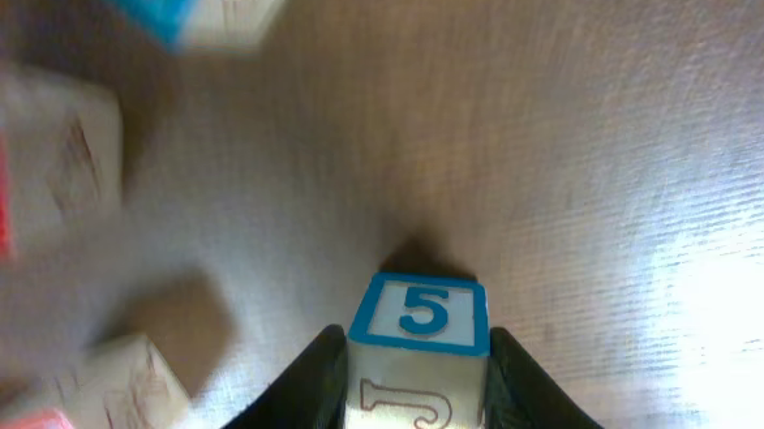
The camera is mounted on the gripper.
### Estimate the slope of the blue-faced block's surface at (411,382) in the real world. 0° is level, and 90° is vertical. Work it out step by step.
Normal (right, down, forward): (-0.16, 0.19, -0.97)
Up: (-0.18, 0.34, -0.92)
Result: 9 degrees.

